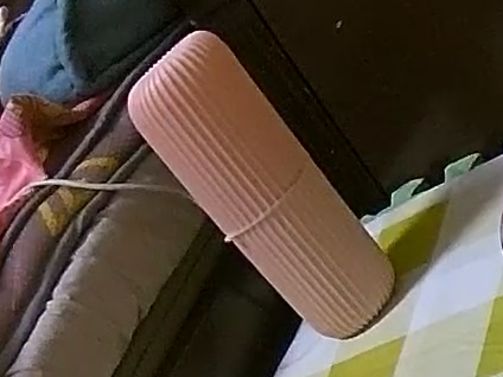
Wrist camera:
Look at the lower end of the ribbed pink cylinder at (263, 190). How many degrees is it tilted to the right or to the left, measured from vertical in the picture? To the right by 37 degrees.
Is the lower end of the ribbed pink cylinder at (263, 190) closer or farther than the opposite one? Farther.
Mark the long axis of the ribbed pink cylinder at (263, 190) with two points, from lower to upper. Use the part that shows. (368, 325) and (165, 54)
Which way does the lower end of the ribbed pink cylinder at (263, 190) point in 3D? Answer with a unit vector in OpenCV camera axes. (0.62, 0.74, 0.25)
